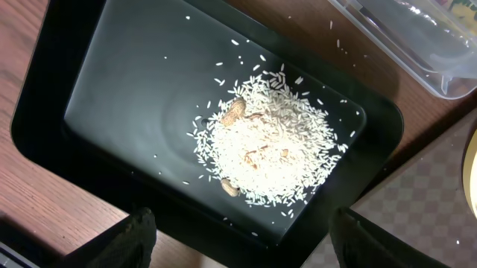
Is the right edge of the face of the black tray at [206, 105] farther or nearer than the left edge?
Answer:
Nearer.
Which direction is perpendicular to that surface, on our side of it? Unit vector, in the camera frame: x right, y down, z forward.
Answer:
(-0.09, 0.24, -0.97)
